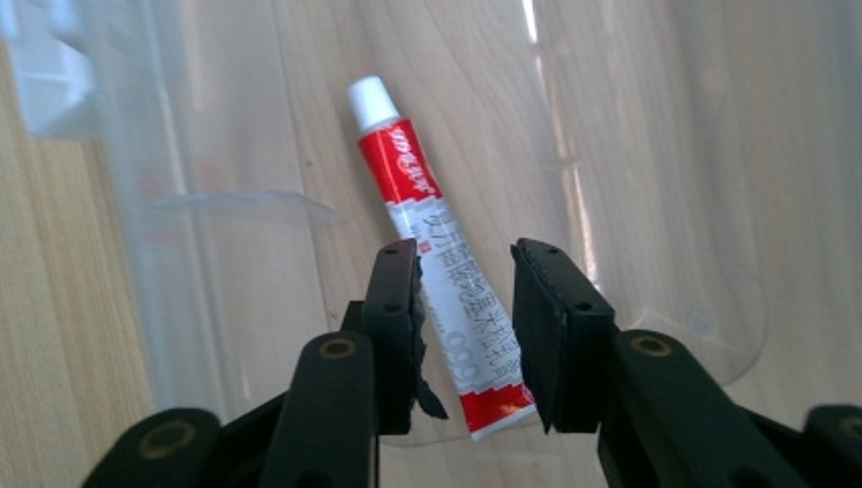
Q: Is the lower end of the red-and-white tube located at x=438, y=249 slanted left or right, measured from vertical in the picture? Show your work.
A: Ends: lower x=515, y=424; upper x=362, y=78
Result: right
